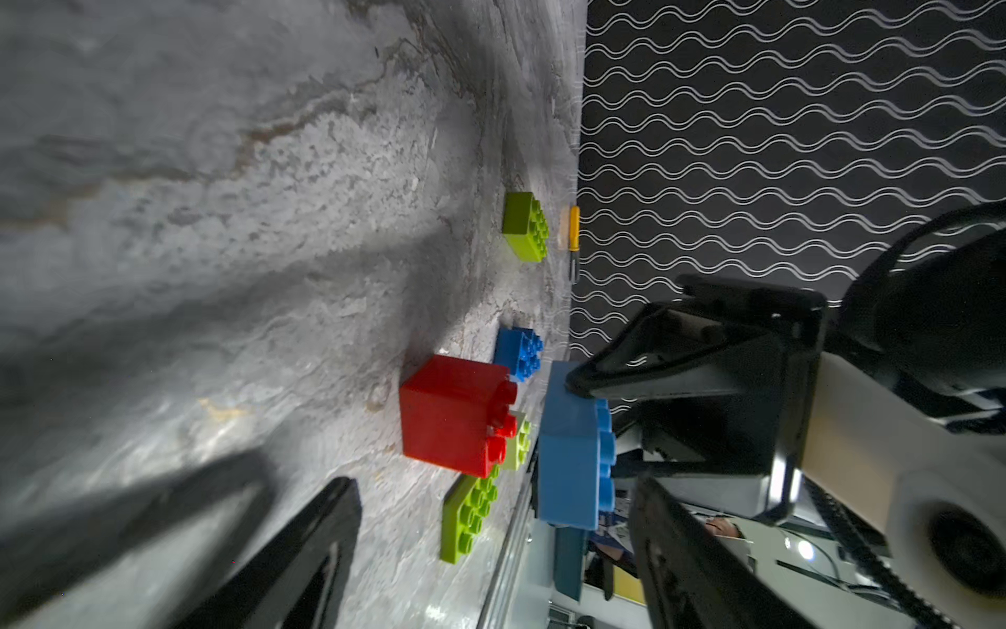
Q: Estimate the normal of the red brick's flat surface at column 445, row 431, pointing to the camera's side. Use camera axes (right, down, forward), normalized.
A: x=-0.23, y=0.29, z=-0.93
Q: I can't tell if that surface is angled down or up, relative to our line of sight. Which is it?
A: Down.
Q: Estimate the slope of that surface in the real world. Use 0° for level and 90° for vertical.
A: 86°.
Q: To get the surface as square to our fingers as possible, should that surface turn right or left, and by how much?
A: Turn it 15° right.
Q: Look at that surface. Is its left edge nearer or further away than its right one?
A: Further away.
